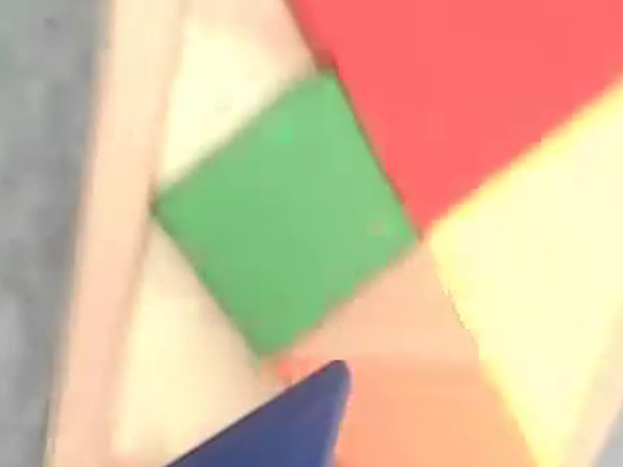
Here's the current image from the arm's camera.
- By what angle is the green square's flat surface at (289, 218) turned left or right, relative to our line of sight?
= 20 deg right
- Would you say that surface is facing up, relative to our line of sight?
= no
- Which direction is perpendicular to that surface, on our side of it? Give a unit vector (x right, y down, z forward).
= (0.36, 0.19, -0.92)
